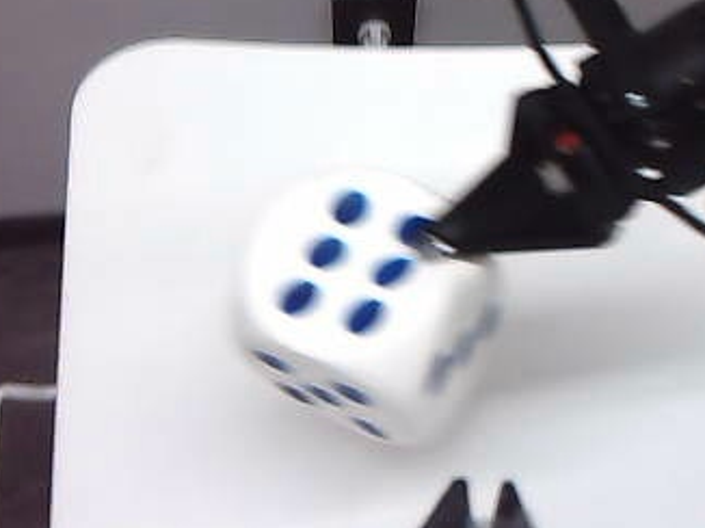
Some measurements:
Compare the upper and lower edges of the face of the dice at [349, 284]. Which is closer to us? lower
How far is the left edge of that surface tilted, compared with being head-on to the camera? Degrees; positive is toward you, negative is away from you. -4
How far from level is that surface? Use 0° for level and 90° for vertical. 3 deg
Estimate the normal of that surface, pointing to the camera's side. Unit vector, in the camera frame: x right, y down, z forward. (-0.06, -0.49, -0.87)
